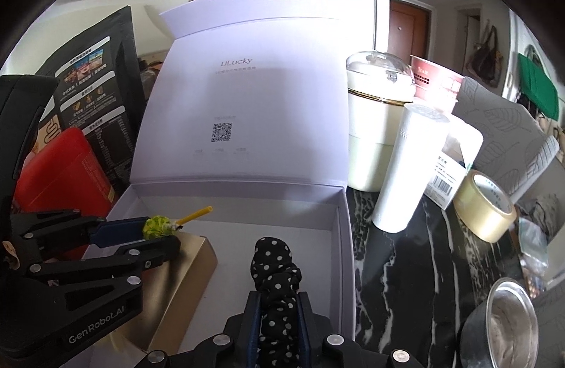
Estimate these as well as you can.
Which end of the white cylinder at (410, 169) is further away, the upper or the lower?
The lower end
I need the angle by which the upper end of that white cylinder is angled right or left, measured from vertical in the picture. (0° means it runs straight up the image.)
Right by 21°
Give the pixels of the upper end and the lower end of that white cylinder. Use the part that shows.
(431, 105) and (383, 231)
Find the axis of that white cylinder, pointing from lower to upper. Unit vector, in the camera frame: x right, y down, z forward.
(-0.03, -0.78, -0.63)
